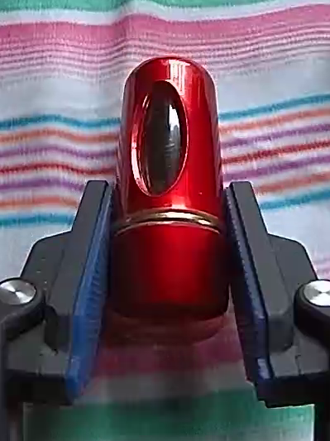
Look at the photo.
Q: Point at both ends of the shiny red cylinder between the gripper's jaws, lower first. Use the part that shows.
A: (171, 340) and (169, 58)
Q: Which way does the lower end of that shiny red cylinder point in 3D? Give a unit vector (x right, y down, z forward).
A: (0.00, 0.93, -0.36)
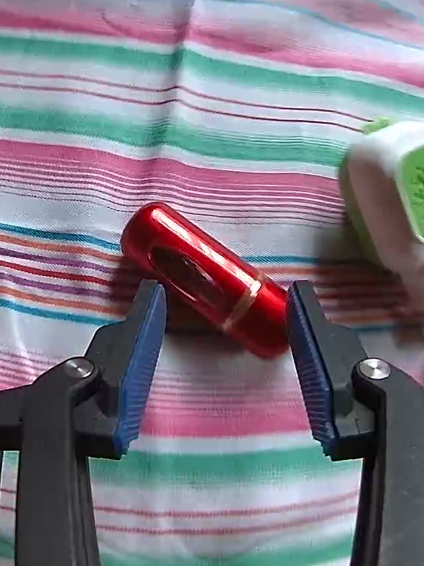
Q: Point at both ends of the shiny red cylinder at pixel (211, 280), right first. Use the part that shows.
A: (291, 343) and (134, 214)
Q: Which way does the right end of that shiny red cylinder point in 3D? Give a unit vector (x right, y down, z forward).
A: (0.77, 0.64, 0.00)
